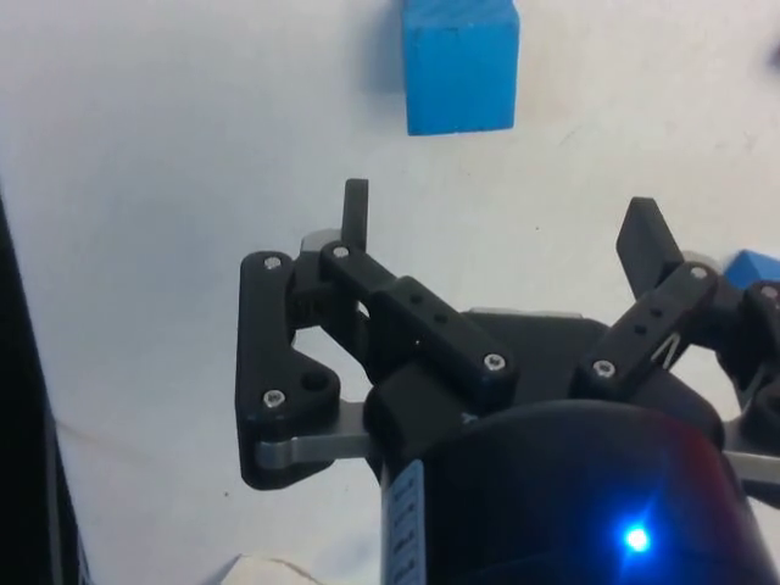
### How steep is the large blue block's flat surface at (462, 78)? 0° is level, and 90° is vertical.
3 deg

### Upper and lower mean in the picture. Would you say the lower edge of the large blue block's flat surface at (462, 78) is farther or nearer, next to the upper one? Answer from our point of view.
farther

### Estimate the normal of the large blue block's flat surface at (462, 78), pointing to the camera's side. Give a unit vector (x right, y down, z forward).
[-0.03, 0.66, -0.75]

